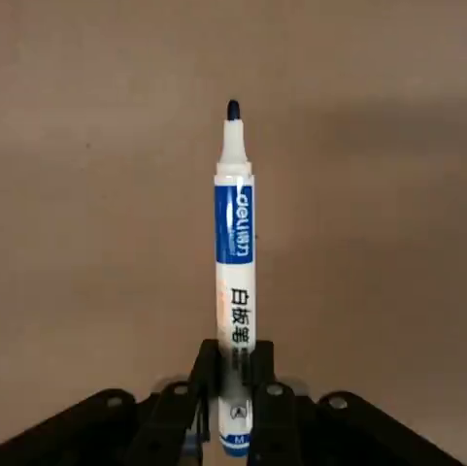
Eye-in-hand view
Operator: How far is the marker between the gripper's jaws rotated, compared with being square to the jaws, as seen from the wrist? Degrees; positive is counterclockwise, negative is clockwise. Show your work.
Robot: Ends: lower (x=236, y=456); upper (x=234, y=100)
Axis, upper to lower (right, down, forward): x=0.01, y=0.99, z=0.12
Fingers: x=0.08, y=-0.11, z=0.99
Result: 0
